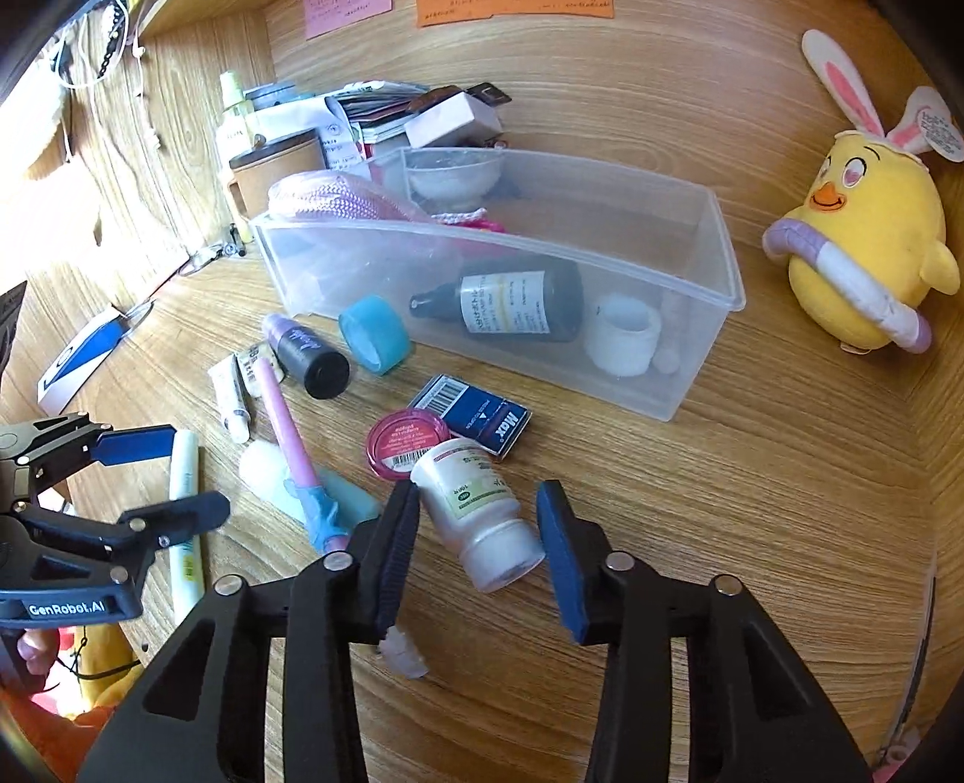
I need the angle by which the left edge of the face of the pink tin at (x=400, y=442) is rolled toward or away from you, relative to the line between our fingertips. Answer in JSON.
{"direction": "away", "degrees": 10}

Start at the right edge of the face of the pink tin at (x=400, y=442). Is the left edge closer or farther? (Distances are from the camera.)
farther

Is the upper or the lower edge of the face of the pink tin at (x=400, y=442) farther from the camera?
the upper edge

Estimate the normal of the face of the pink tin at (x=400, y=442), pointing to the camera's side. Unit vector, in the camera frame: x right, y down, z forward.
[-0.16, -0.66, -0.73]

